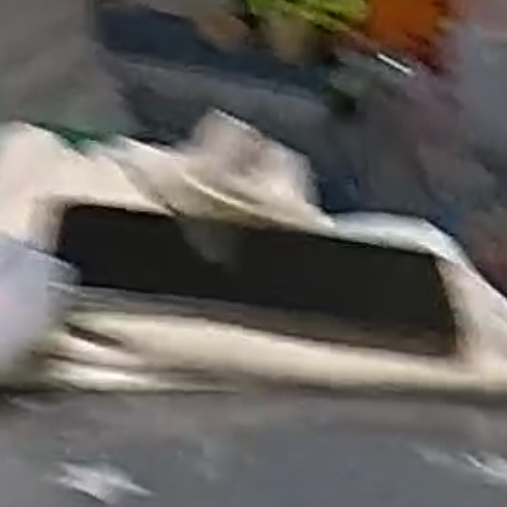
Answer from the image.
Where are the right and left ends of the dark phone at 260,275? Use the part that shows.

465,315 and 54,245

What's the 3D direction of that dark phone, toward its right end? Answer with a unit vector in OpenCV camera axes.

(0.99, 0.15, 0.08)

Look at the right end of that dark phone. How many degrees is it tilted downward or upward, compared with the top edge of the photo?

down by 10 deg

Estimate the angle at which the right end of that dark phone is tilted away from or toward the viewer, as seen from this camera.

away by 5 deg

